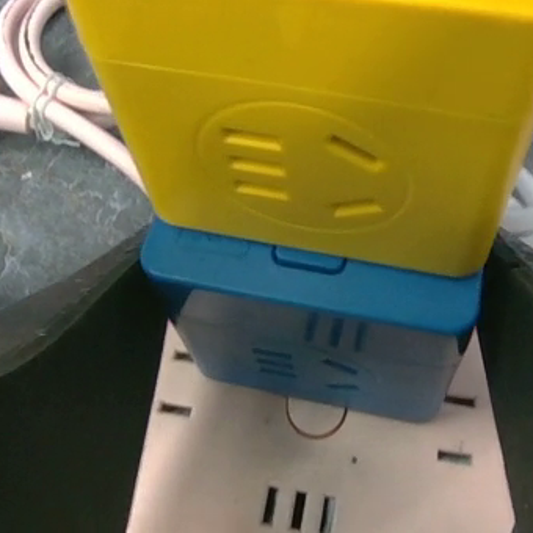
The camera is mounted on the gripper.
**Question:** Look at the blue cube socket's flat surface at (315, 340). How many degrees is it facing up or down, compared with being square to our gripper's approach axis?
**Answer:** down by 5 deg

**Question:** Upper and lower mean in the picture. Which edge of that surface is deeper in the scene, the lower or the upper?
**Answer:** the lower edge

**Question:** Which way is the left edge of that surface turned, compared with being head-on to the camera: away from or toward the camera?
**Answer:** away from the camera

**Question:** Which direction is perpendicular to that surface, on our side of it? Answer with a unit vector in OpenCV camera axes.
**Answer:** x=-0.25, y=0.88, z=-0.40

